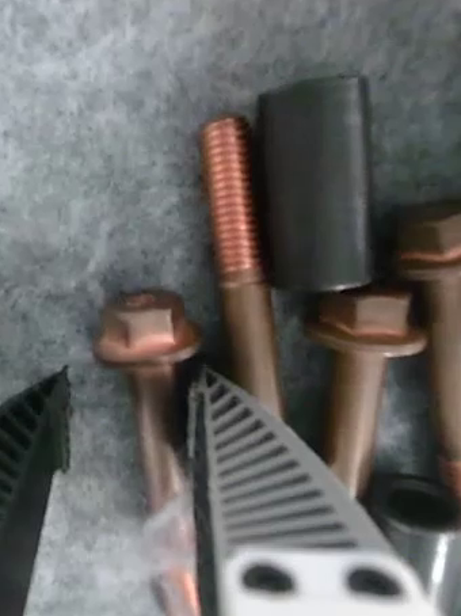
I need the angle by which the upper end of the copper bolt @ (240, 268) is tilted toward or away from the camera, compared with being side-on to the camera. 9° toward the camera
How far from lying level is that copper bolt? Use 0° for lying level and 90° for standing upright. 1°
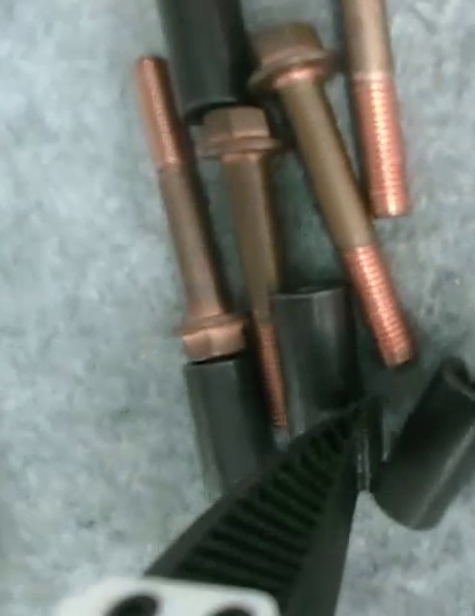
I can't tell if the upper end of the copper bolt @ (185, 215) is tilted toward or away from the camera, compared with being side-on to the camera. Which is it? Away from the camera
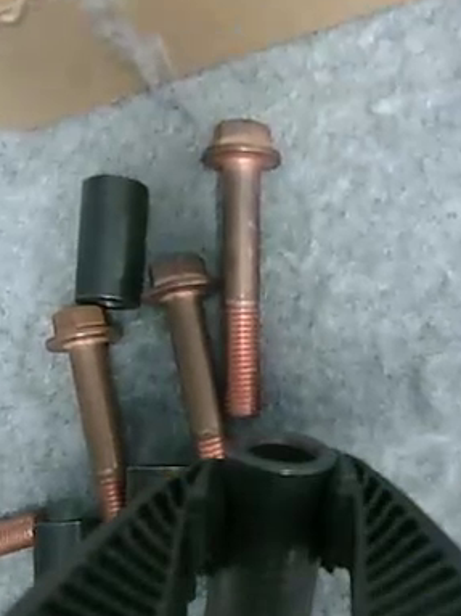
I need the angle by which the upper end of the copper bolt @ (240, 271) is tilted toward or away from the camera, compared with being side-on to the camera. 8° away from the camera
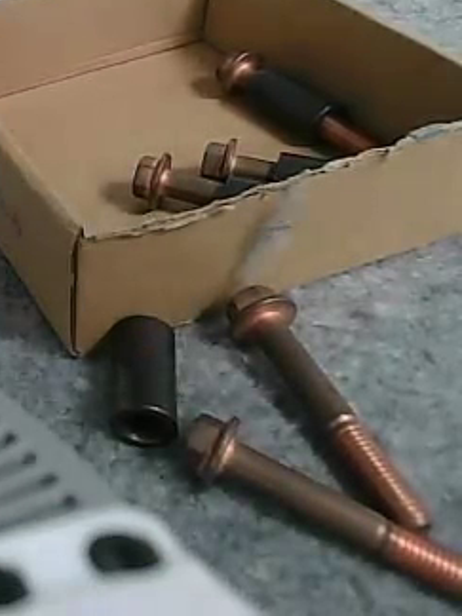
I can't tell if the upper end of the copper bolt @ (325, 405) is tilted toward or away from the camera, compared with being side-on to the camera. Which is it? Away from the camera
